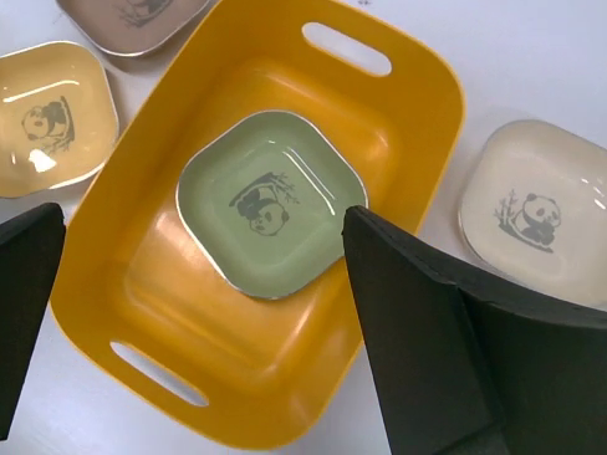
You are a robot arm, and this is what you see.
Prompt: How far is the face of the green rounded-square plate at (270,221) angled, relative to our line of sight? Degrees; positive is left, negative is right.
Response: -2

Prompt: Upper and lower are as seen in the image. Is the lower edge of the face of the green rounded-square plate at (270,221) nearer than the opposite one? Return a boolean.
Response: true

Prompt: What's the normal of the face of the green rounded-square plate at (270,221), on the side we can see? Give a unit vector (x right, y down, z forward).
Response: [0.09, -0.16, -0.98]

